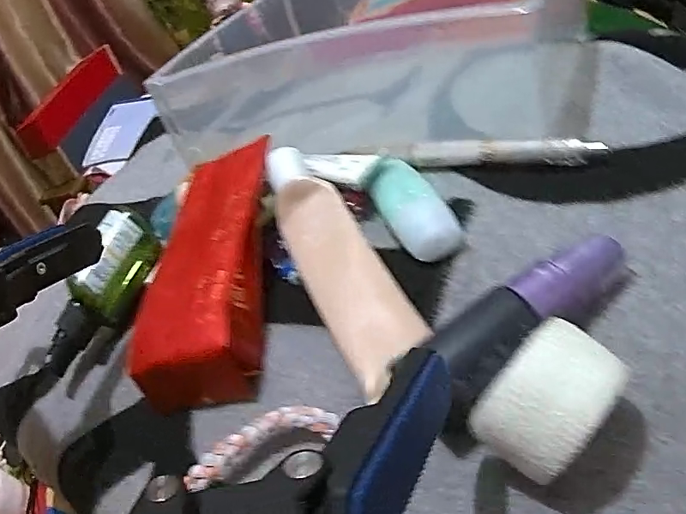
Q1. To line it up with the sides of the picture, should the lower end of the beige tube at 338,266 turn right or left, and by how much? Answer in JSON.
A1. {"turn": "left", "degrees": 29}

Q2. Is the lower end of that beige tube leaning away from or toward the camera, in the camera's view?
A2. Toward.

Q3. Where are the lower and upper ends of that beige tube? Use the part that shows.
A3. 406,380 and 278,147

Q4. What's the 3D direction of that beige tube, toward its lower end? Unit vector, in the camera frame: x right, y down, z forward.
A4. x=0.36, y=0.61, z=-0.71

